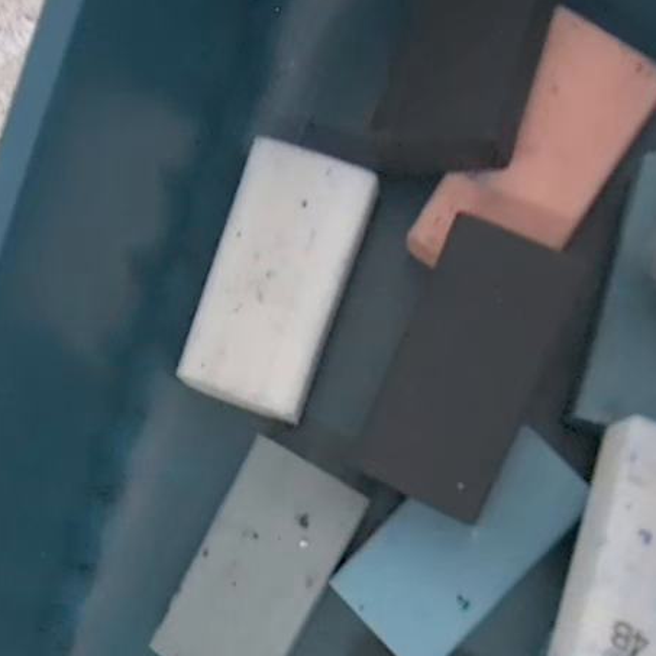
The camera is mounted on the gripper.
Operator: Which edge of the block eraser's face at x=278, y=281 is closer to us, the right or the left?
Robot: the right edge
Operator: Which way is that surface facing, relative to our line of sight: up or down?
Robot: up
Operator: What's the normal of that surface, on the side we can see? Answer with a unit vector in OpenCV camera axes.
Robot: [-0.09, -0.24, -0.97]
